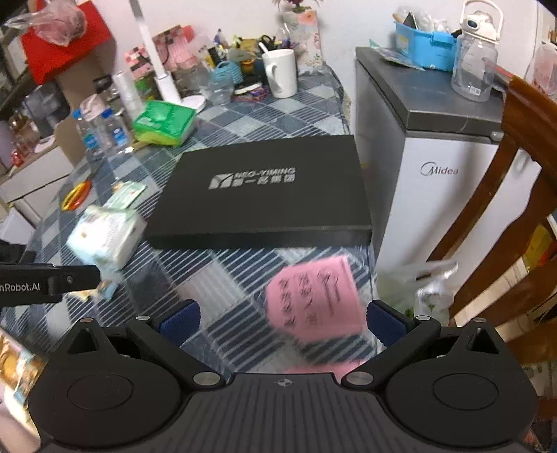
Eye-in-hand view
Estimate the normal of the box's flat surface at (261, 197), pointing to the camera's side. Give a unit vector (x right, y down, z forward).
[-0.17, -0.60, -0.78]

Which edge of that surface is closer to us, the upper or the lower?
lower

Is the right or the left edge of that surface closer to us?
right

